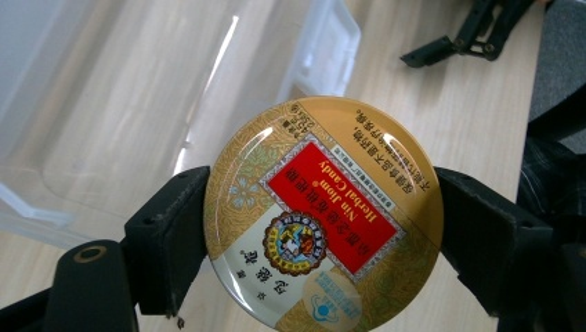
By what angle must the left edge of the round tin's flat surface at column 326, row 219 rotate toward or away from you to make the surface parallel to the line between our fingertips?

turn it away from me by 1 degree

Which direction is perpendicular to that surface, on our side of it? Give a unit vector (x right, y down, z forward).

[0.02, -0.03, -1.00]

